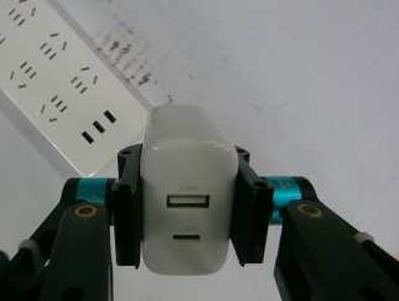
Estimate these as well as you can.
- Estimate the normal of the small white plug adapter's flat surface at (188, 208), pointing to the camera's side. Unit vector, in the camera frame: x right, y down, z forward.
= [0.17, 0.30, -0.94]
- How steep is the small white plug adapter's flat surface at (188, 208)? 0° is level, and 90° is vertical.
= 15°.
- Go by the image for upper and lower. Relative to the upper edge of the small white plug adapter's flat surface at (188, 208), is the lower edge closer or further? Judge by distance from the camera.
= Further.
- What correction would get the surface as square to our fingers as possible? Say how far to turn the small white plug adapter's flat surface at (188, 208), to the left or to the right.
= 0°.
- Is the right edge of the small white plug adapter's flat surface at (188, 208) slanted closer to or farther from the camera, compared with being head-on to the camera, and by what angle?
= Farther by 8°.
